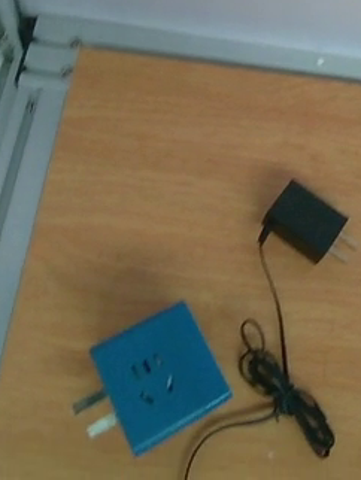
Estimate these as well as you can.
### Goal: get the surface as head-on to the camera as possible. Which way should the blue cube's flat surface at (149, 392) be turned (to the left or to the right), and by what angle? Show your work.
Normal (right, down, forward): x=0.06, y=-0.29, z=-0.96
Result: turn it 1° left

